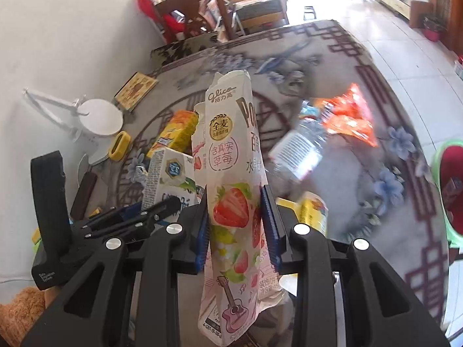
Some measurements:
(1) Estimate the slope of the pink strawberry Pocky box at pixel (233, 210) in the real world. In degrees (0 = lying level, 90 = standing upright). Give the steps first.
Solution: Ends: upper (229, 70); lower (239, 345)
Axis, lower to upper (right, down, forward): x=-0.03, y=-1.00, z=0.05
Up: x=-0.37, y=-0.40, z=-0.84
Result: 22°
